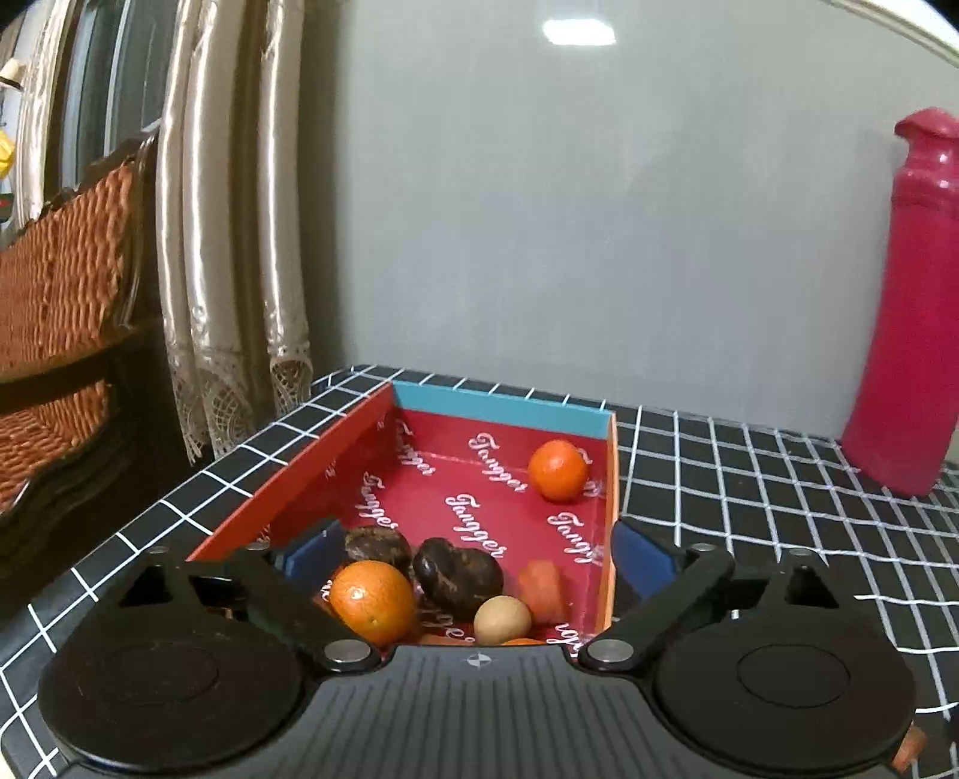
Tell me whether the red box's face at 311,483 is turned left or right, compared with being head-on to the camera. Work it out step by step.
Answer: Normal (right, down, forward): (0.96, 0.07, -0.26)
Result: right
